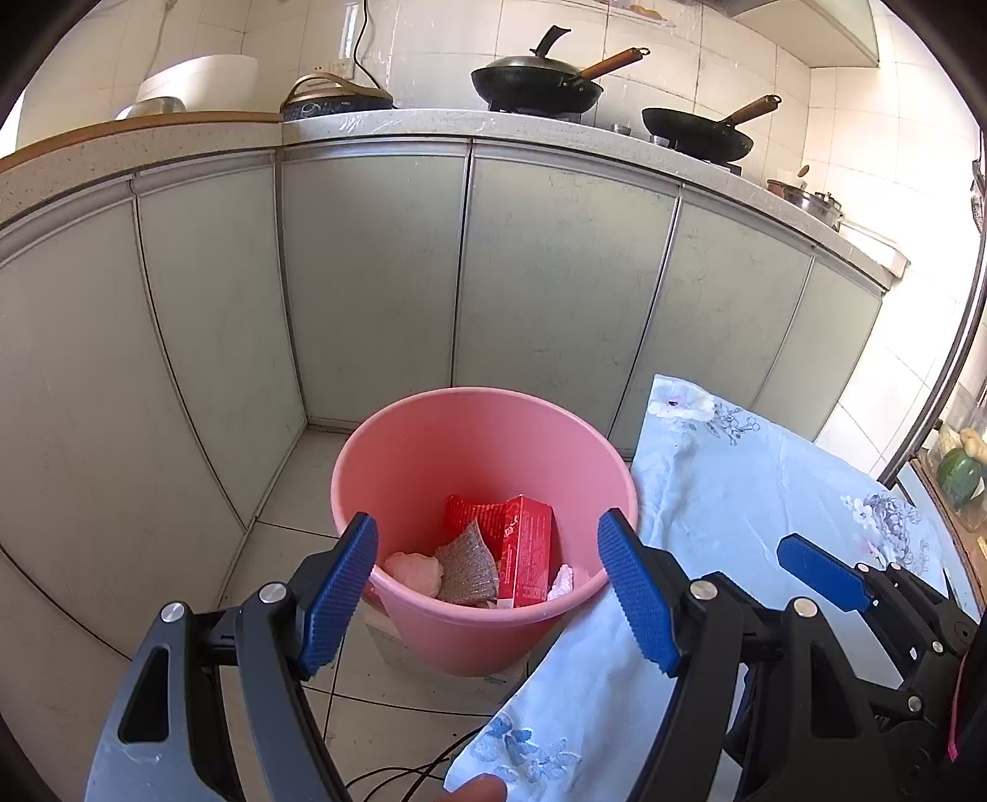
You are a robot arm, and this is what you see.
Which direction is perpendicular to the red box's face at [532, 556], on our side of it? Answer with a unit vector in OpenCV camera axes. [0.53, -0.45, -0.72]
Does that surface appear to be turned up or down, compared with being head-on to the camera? Up
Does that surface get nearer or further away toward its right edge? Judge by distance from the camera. Further away
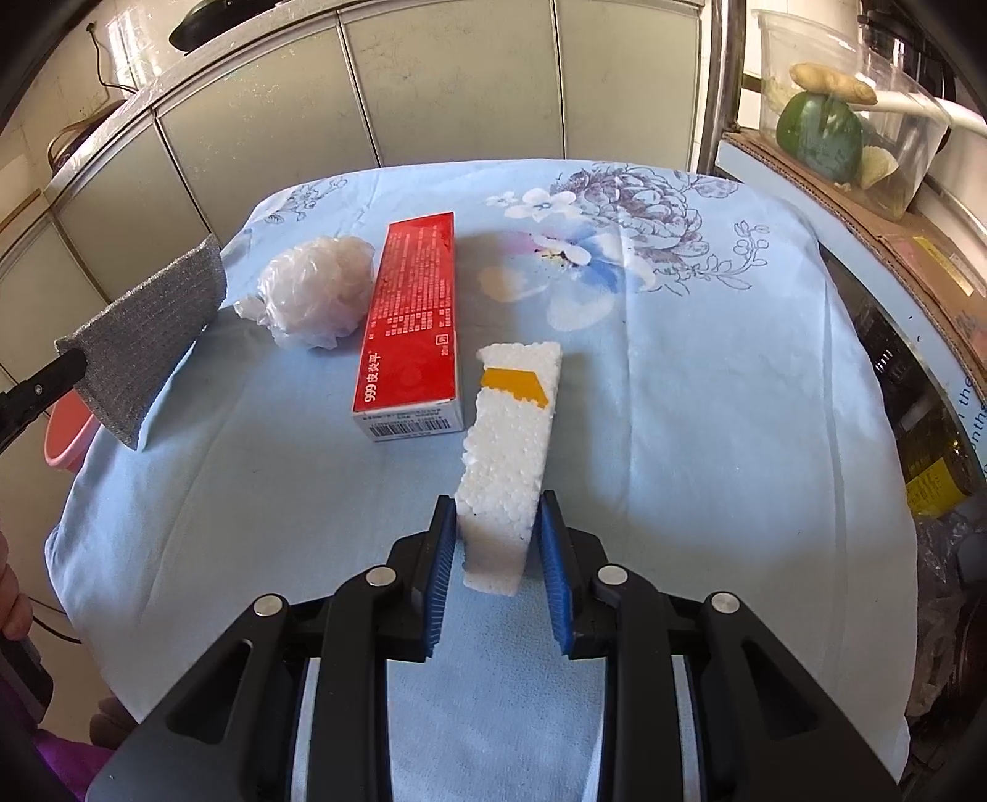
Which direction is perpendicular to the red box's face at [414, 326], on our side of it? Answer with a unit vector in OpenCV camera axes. [-0.12, -0.53, -0.84]
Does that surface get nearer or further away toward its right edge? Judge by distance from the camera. Nearer
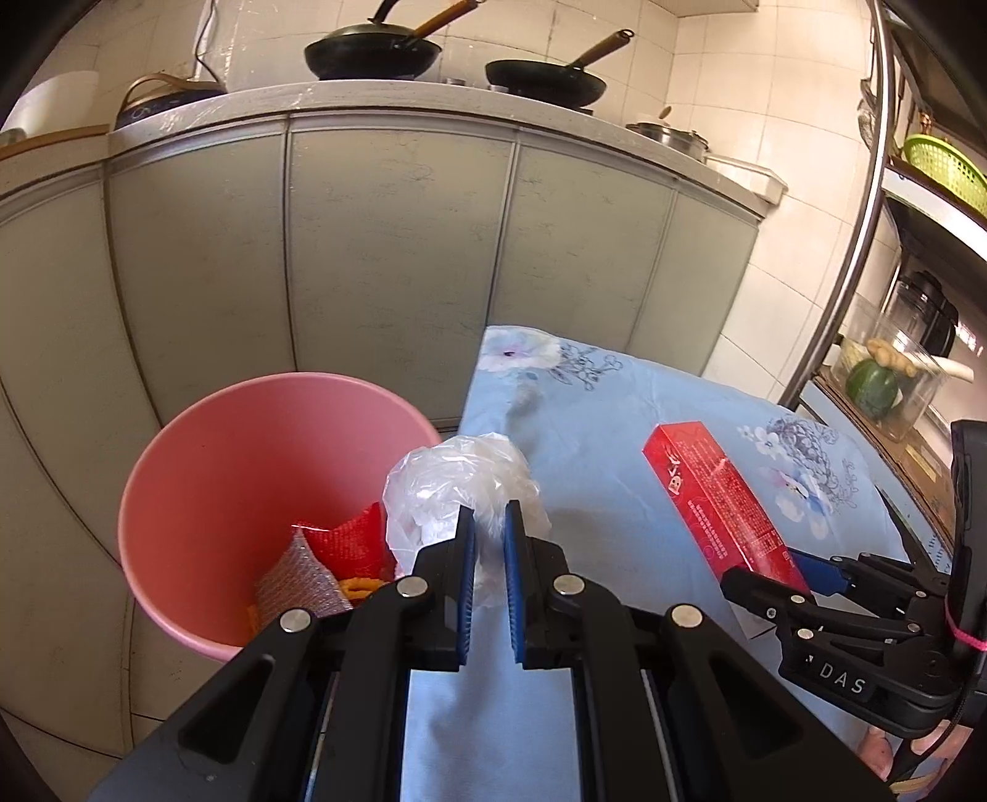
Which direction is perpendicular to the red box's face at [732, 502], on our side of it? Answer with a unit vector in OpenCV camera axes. [0.10, -0.75, -0.66]
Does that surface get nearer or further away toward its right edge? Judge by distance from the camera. Further away
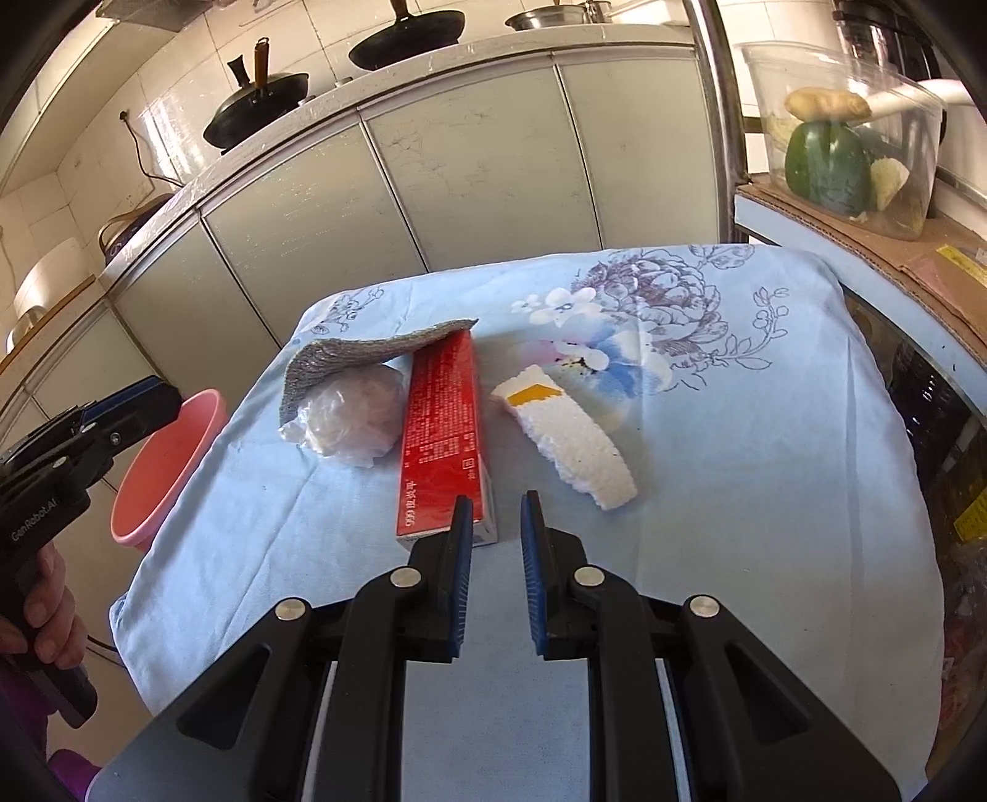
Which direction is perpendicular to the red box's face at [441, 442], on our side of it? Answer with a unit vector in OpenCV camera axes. [-0.30, -0.67, -0.68]
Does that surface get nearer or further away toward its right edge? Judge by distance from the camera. Nearer
